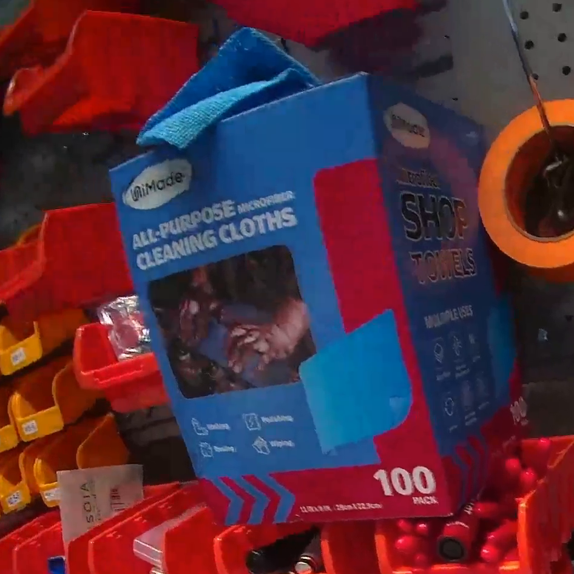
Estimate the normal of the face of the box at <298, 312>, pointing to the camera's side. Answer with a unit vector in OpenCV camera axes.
[-0.56, 0.12, -0.82]
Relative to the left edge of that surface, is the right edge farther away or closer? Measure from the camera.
Closer.
